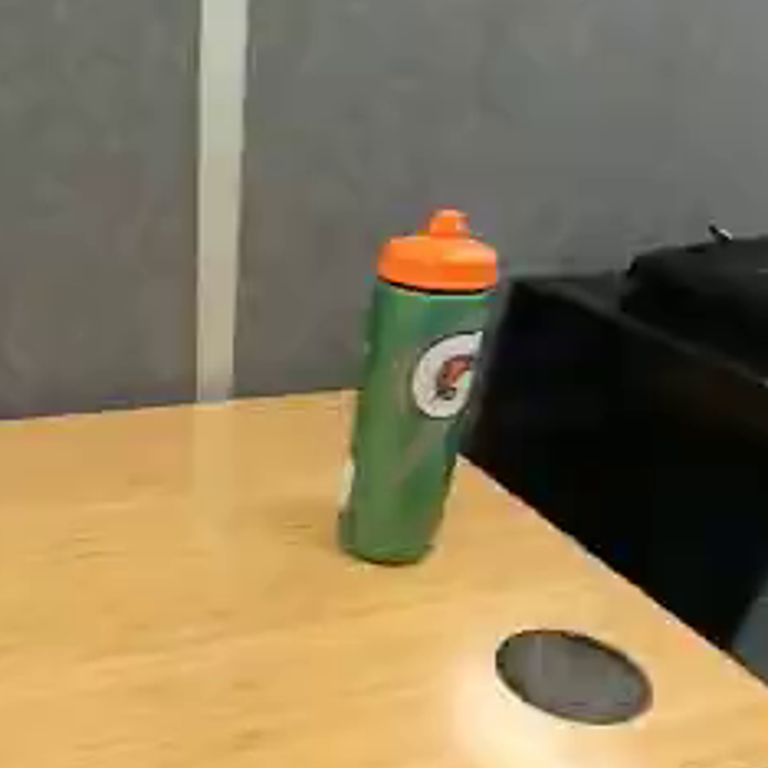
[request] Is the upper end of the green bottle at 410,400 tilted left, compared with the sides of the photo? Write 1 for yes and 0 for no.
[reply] 0
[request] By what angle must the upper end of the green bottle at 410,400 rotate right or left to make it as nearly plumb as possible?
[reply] Turn it 1° right.
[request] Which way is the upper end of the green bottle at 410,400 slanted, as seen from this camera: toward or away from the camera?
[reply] Toward the camera.
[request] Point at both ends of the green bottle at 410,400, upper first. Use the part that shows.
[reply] 443,210 and 382,562
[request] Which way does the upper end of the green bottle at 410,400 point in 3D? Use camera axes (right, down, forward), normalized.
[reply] [0.11, -0.94, -0.33]
